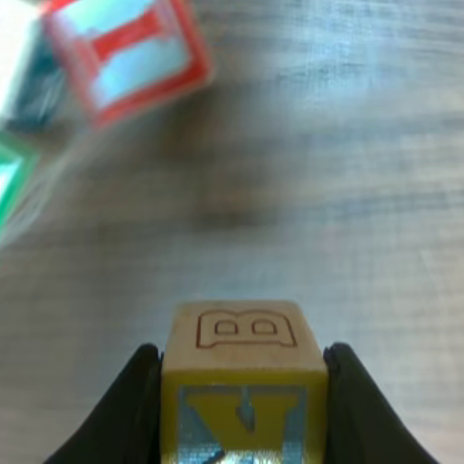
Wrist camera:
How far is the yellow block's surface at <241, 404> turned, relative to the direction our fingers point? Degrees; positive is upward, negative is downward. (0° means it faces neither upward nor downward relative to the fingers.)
28
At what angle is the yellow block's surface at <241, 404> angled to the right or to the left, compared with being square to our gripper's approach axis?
Right by 2 degrees
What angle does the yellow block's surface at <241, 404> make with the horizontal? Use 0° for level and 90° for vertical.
16 degrees
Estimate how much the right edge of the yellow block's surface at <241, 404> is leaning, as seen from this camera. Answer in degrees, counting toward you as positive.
-3
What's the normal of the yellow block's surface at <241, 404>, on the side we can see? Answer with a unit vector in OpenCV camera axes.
[0.03, 0.02, -1.00]
